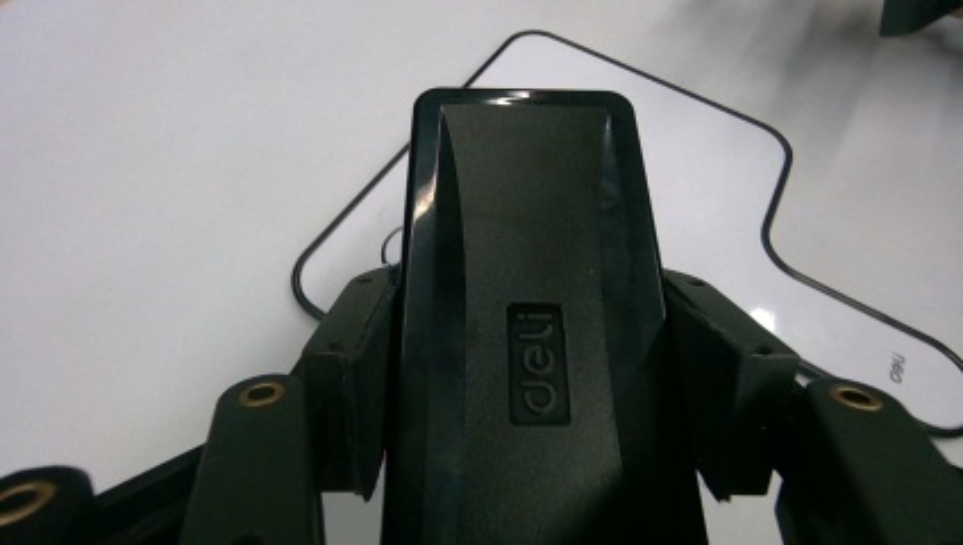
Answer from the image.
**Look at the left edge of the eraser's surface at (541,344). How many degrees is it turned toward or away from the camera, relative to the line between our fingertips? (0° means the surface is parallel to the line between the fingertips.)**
3 deg toward the camera.

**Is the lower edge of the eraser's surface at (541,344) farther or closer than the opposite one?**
Closer.

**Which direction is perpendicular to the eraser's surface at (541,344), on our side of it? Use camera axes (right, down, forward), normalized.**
(0.05, -0.41, -0.91)

